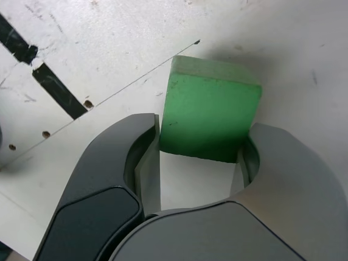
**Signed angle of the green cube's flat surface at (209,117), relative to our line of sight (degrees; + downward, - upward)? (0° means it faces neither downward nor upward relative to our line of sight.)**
18

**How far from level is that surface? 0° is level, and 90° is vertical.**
10°

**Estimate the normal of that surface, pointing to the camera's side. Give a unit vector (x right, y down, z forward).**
[-0.07, 0.36, -0.93]

